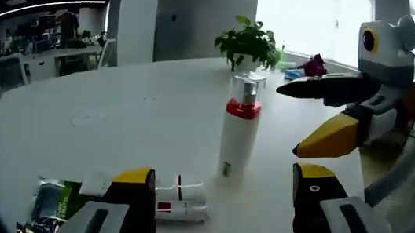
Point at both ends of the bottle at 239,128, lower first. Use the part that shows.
229,183 and 247,71
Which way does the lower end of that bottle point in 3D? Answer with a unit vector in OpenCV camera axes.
x=-0.08, y=0.92, z=0.39
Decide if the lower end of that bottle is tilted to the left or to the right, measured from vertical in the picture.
To the left.
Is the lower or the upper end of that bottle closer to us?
The upper end.
